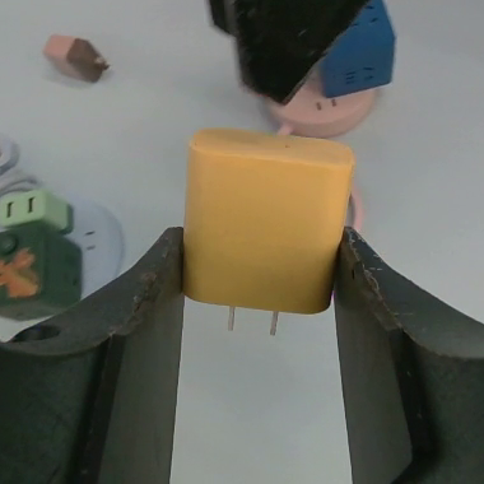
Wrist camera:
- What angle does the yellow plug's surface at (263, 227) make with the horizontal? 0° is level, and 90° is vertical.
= 38 deg
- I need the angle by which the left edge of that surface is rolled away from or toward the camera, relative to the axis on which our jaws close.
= 0 deg
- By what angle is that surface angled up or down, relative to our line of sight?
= Down by 20 deg
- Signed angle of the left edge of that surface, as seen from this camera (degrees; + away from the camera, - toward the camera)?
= 1
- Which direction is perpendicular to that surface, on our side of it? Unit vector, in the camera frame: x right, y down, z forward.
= x=-0.06, y=0.37, z=-0.93
